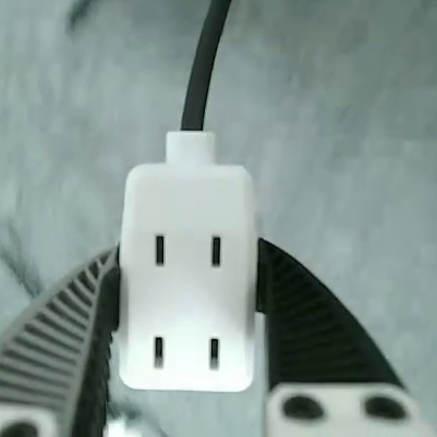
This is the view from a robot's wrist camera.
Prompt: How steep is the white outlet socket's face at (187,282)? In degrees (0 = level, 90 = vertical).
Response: 20°

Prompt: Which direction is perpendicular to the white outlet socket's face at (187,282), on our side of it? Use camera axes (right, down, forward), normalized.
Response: [0.01, 0.07, -1.00]

